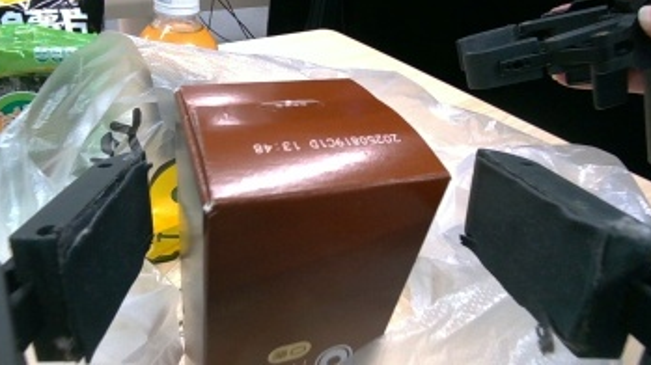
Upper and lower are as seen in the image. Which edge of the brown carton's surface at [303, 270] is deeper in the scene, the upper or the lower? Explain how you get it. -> Normal (right, down, forward): [0.38, 0.62, -0.69]
Result: lower
